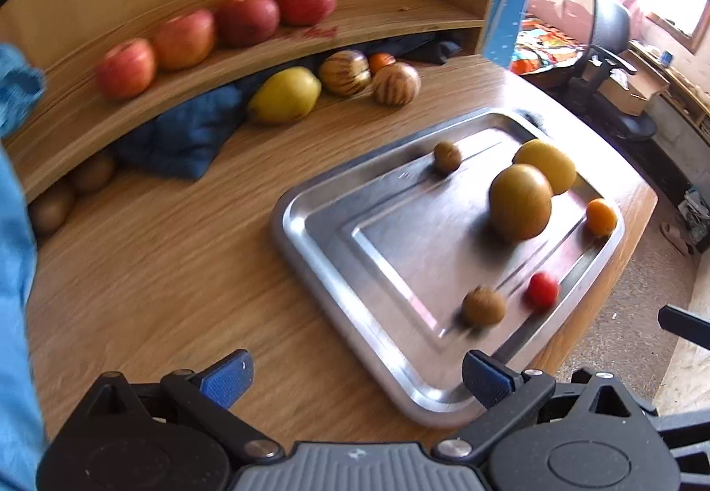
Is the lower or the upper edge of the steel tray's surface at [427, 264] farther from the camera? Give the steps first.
Normal (right, down, forward): x=0.03, y=-0.54, z=-0.84
Result: Upper
